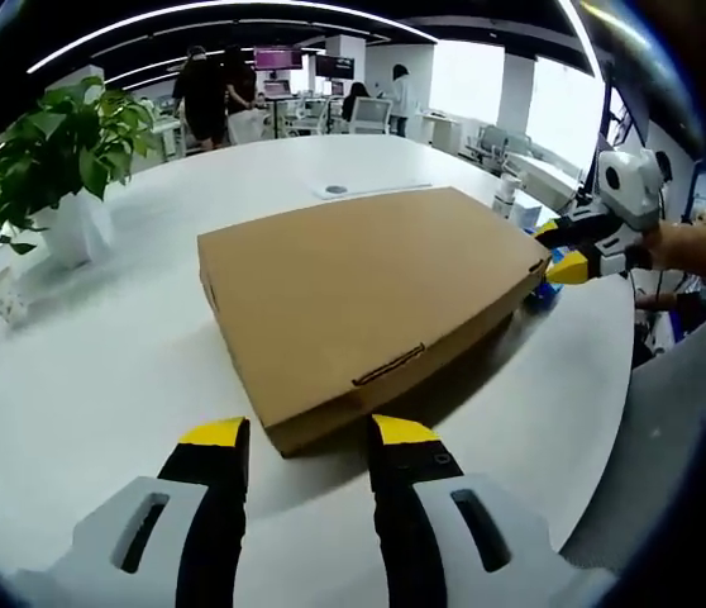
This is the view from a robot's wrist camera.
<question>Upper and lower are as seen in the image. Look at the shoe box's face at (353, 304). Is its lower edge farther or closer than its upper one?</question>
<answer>closer</answer>
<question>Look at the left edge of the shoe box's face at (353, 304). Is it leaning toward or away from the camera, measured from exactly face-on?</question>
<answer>toward</answer>
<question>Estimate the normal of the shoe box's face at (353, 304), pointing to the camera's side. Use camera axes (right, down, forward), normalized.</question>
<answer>[0.10, -0.69, -0.72]</answer>
